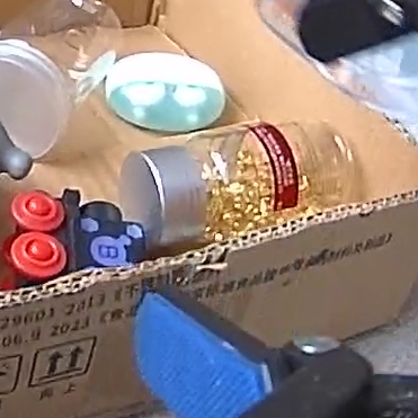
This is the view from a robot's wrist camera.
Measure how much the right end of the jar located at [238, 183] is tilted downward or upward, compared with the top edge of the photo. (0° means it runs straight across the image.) 15 deg up
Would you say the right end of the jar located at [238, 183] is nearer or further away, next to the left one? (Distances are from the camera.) Further away
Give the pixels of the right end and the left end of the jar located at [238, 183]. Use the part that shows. [354, 150] and [120, 214]
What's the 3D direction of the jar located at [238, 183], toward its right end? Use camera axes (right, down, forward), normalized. (0.86, -0.22, 0.45)
